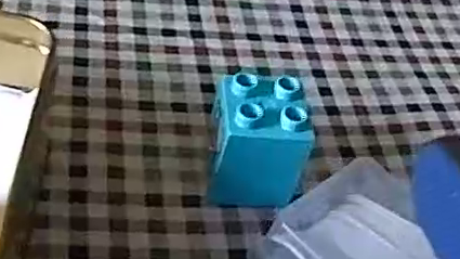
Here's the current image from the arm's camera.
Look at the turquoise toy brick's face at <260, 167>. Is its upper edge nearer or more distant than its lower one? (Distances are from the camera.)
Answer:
nearer
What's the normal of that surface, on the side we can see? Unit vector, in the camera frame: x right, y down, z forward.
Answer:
[0.05, 0.70, -0.72]
